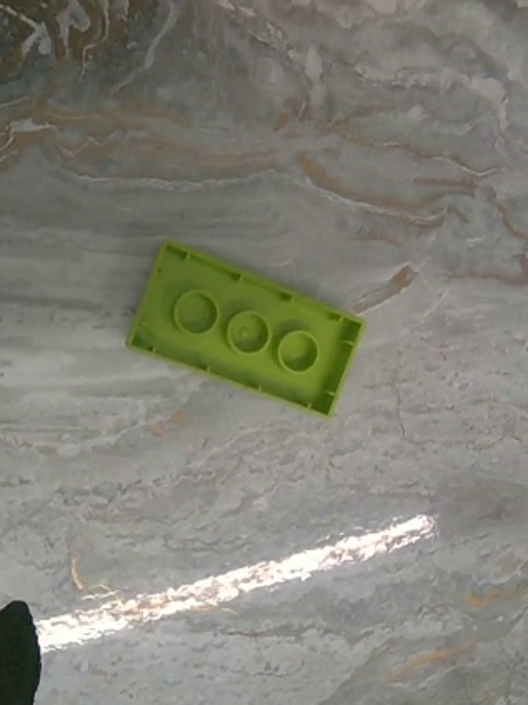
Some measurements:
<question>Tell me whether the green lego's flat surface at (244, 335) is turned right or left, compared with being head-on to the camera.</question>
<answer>right</answer>
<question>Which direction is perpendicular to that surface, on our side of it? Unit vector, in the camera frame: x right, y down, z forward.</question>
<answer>(0.21, 0.09, -0.97)</answer>
